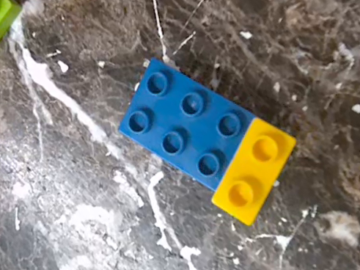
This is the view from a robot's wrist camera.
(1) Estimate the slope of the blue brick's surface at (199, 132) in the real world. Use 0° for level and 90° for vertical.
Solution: 1°
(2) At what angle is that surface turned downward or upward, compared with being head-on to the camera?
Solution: 2° upward
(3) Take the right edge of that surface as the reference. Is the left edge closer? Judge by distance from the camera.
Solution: no
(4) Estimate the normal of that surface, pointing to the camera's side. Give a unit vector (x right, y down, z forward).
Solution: [-0.22, -0.02, -0.98]
